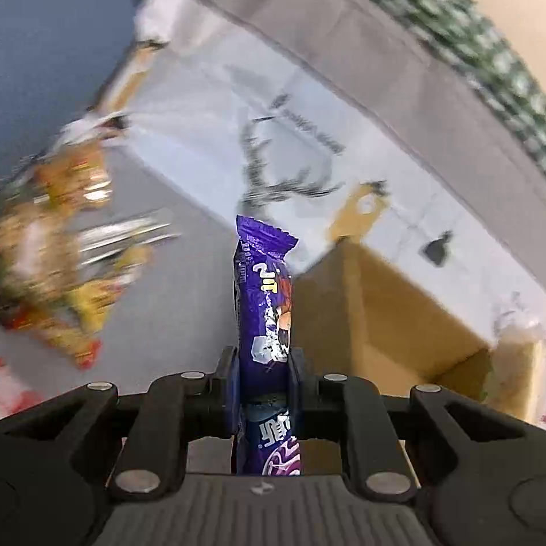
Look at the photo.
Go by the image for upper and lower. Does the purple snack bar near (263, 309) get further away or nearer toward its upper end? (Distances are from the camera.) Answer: Further away
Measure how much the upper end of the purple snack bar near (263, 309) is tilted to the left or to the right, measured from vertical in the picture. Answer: 1 deg left
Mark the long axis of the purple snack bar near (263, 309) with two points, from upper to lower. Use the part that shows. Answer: (262, 215) and (265, 403)
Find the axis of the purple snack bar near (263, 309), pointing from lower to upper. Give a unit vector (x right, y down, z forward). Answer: [-0.02, -0.88, 0.48]
